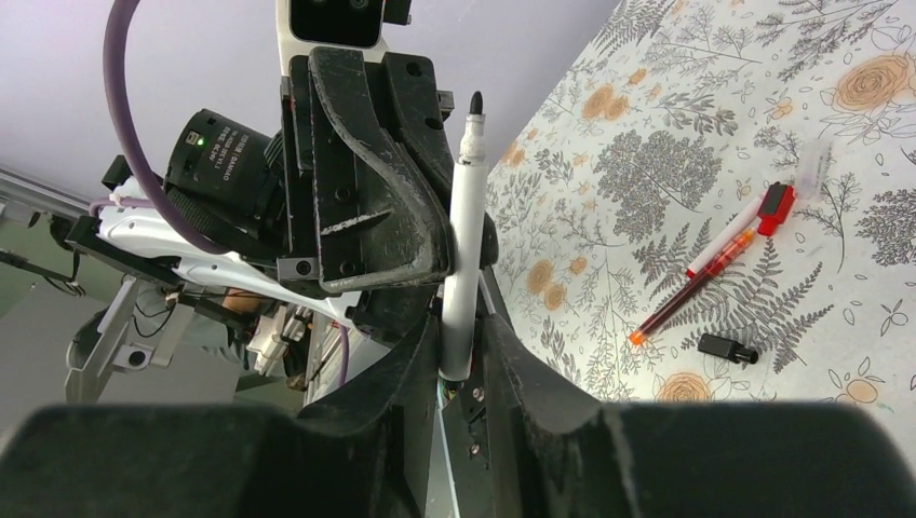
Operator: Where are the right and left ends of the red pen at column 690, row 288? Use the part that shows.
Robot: column 754, row 230 and column 632, row 342
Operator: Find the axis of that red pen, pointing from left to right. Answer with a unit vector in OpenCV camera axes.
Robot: x=0.58, y=-0.72, z=-0.38
